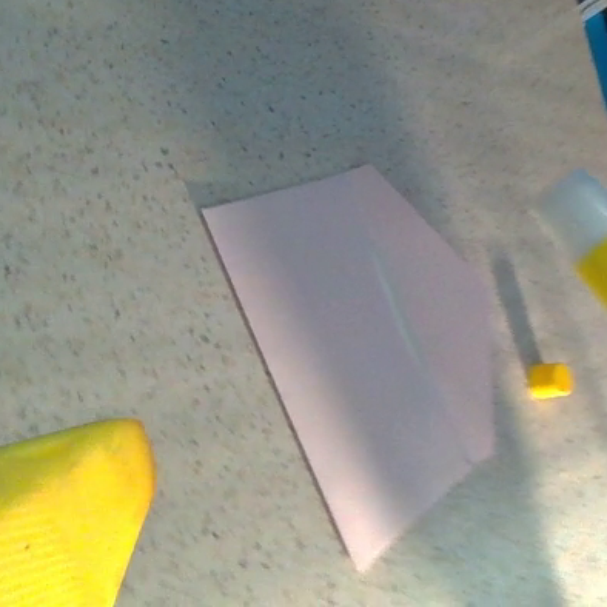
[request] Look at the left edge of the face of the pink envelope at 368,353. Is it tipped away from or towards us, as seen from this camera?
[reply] Towards
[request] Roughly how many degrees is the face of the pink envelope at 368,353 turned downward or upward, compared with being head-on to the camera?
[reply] 10 degrees up
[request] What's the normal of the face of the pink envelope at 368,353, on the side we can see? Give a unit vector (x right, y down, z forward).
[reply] x=0.49, y=-0.20, z=-0.85
